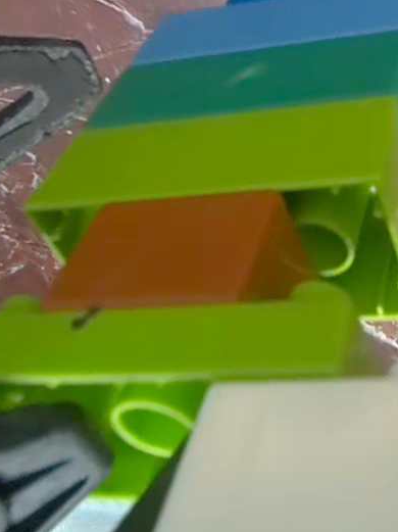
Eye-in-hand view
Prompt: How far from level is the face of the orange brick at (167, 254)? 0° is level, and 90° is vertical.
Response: 89 degrees

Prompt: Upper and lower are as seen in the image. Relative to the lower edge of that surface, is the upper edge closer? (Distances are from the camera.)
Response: no

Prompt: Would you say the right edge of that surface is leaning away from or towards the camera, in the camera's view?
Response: towards

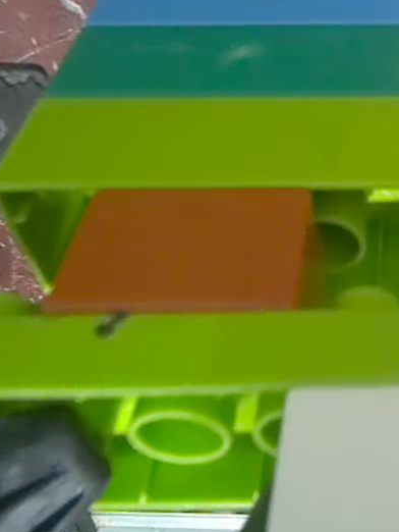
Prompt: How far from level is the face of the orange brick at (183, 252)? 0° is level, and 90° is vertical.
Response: 80 degrees

